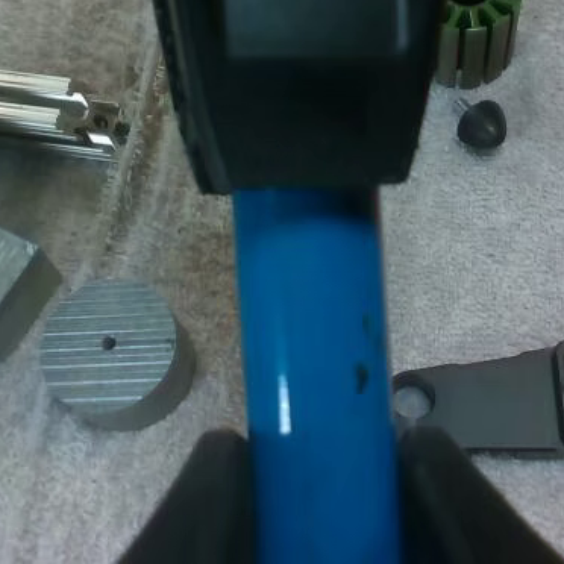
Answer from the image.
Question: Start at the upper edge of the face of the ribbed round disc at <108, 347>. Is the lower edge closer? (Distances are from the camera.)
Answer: yes

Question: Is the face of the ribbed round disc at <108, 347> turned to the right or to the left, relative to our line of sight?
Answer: to the left

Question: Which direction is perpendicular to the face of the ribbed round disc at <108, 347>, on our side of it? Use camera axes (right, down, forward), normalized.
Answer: x=-0.12, y=-0.38, z=-0.92

